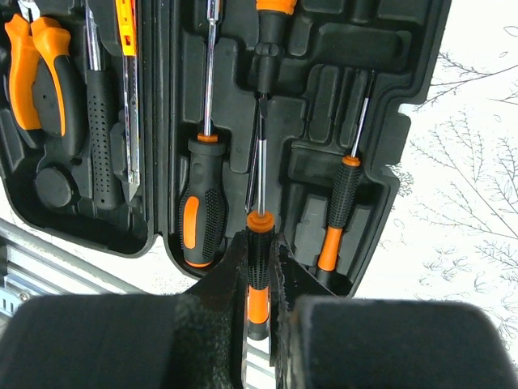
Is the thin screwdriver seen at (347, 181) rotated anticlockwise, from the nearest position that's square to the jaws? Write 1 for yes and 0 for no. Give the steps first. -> Ends: upper (374, 71); lower (321, 284)
Axis, lower to upper (right, down, forward): x=0.13, y=-0.92, z=-0.37
Fingers: x=0.01, y=-0.76, z=0.65
Result: 0
